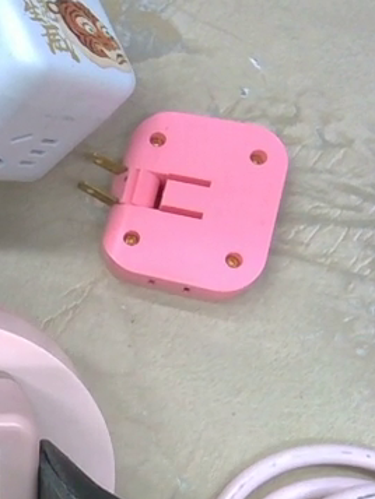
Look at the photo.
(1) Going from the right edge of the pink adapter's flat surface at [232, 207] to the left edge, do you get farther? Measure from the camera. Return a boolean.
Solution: False
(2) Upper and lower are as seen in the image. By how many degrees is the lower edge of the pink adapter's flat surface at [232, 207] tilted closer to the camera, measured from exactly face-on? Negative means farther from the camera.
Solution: 23
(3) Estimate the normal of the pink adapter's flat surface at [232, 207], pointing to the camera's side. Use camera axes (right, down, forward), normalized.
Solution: x=0.15, y=-0.32, z=-0.94
